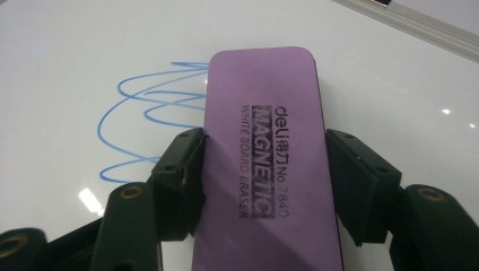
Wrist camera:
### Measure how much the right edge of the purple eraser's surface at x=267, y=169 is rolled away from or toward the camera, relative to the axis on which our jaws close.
Toward by 5 deg

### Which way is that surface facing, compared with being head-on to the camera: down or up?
Up

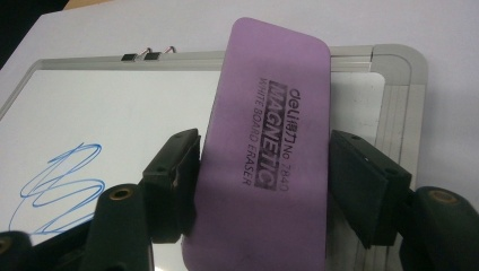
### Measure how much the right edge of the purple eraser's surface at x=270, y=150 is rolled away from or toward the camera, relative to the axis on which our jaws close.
Away by 6 deg

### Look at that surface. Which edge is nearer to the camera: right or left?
Left

